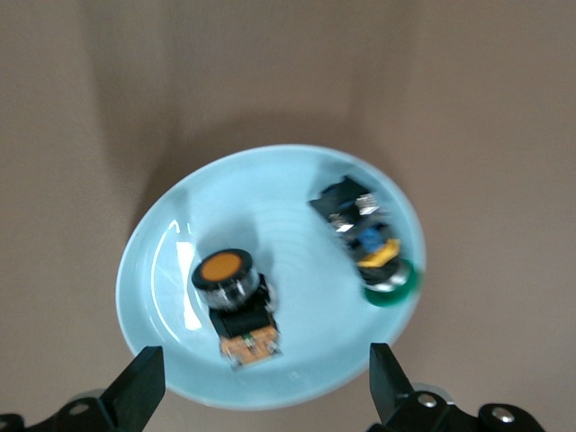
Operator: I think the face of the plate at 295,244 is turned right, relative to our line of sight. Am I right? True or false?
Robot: true
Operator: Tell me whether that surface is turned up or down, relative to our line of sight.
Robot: down
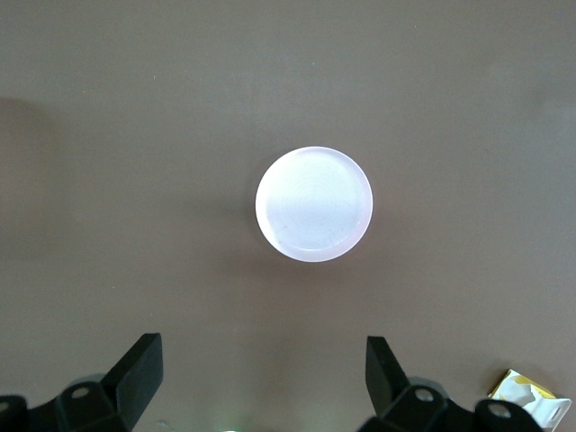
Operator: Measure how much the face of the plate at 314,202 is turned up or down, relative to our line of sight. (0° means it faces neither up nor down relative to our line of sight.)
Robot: down by 10°
